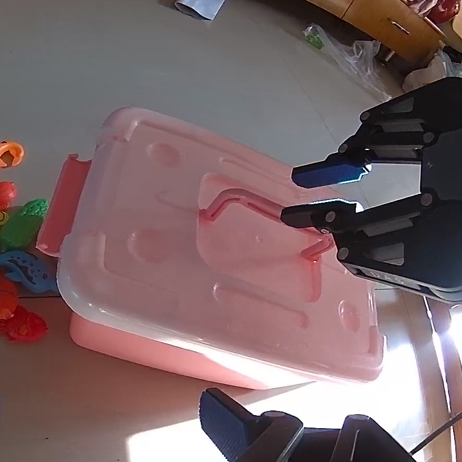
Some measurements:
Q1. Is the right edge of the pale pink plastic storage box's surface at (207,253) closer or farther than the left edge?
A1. Farther.

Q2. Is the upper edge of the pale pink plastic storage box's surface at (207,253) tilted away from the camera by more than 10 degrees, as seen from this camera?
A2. Yes.

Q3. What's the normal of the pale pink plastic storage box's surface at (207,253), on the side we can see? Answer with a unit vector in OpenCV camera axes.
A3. x=0.49, y=-0.51, z=-0.71

